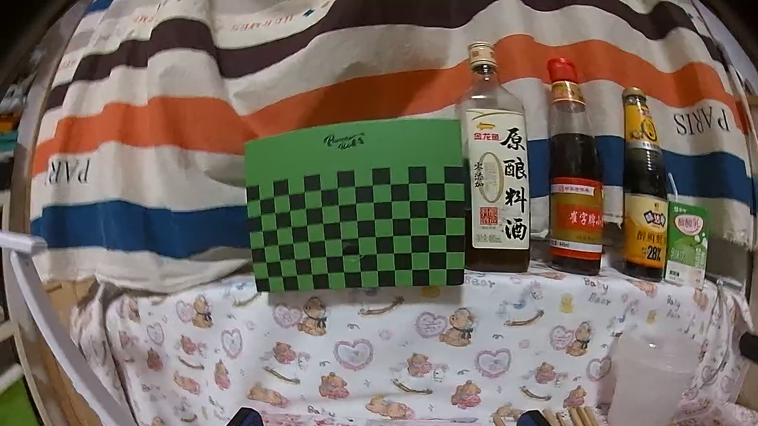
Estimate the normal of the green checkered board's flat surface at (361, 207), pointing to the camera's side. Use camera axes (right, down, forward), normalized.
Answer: x=-0.09, y=0.01, z=-1.00
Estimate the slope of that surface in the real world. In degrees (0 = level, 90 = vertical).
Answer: 86 deg
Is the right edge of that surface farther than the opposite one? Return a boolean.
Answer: false
